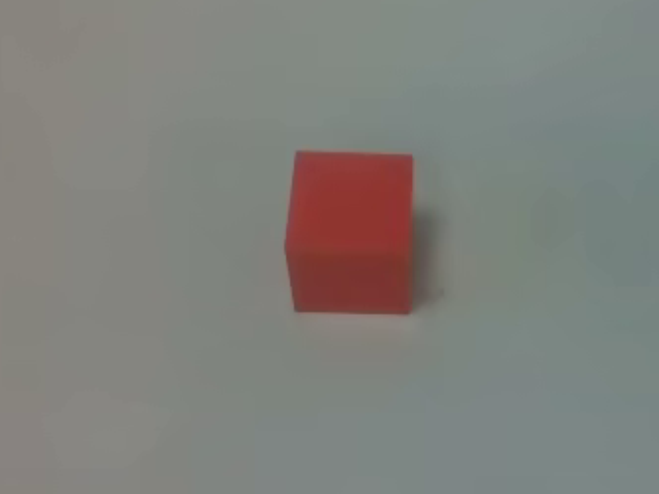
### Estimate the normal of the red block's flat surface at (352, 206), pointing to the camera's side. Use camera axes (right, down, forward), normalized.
x=-0.01, y=-0.59, z=-0.81

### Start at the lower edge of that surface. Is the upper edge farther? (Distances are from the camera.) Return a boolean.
true

